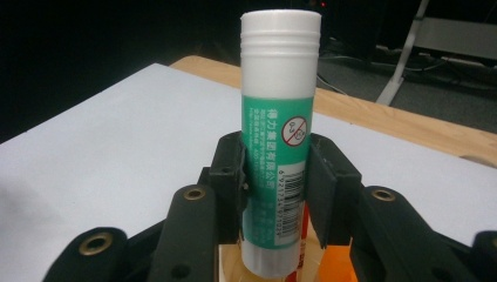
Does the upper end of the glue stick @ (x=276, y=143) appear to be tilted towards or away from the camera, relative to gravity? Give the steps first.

Ends: upper (x=279, y=10); lower (x=272, y=278)
Axis, lower to upper (right, down, forward): (0.00, -0.96, -0.28)
Up: (-0.05, -0.73, -0.68)
Result: away

